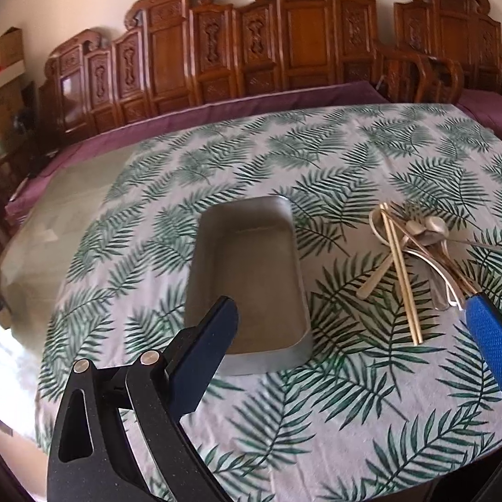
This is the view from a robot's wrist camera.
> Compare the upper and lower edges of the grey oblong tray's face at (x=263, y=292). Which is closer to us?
the lower edge
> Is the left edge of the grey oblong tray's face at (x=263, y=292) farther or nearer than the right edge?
farther
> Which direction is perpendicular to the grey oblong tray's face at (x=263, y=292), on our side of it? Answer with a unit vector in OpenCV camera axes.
x=-0.22, y=-0.64, z=-0.73
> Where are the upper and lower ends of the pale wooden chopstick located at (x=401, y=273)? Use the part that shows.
(x=383, y=202) and (x=418, y=344)
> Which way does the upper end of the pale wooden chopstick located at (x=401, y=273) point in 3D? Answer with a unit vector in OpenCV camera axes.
x=0.08, y=-0.84, z=0.54
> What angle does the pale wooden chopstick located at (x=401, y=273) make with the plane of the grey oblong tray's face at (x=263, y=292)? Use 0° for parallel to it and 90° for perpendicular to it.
7°
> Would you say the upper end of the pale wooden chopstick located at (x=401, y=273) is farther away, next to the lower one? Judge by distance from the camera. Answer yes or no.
yes
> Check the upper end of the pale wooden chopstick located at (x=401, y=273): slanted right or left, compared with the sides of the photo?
left
